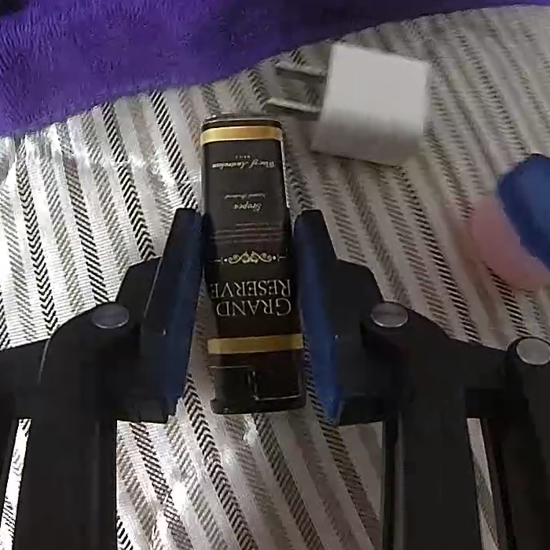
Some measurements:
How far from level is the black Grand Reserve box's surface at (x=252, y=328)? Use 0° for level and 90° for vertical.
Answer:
8 degrees.
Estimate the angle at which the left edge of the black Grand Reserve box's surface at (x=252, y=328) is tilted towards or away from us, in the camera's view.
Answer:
Towards by 2 degrees.
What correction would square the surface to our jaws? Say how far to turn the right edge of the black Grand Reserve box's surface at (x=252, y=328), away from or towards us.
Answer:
0 degrees.
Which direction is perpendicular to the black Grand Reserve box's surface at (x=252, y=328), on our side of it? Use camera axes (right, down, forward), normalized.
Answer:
[0.07, -0.01, -1.00]
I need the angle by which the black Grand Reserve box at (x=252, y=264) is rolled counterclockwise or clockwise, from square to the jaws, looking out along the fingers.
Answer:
CCW by 6 degrees.
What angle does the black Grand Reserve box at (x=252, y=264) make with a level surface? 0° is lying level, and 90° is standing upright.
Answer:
5 degrees.
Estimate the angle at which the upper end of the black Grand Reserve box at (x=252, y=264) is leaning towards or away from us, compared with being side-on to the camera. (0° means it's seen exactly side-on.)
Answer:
Away by 5 degrees.
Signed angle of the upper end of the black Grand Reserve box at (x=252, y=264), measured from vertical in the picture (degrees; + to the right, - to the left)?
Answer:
-5
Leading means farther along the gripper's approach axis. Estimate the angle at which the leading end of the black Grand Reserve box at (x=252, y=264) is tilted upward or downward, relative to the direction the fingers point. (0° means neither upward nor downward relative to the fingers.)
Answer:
Up by 50 degrees.
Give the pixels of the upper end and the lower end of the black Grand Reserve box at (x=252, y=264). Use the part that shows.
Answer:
(x=240, y=114) and (x=265, y=413)
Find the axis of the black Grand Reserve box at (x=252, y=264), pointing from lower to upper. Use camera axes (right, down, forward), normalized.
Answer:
[-0.09, -0.99, 0.06]
